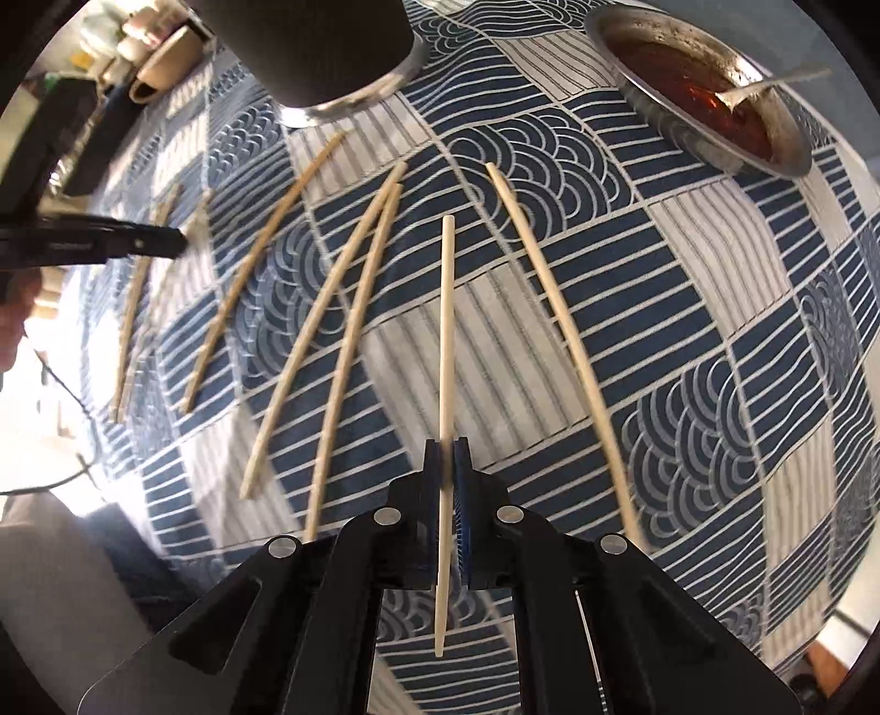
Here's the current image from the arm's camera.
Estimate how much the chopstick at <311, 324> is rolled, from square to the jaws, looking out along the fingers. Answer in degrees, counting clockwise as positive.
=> 28
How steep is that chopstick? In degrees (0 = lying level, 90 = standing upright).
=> 1°
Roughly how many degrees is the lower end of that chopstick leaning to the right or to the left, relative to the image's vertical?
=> Left by 25°
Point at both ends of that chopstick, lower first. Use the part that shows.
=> <243, 499> and <404, 161>
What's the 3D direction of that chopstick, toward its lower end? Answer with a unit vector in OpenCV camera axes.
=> [-0.46, 0.89, 0.02]
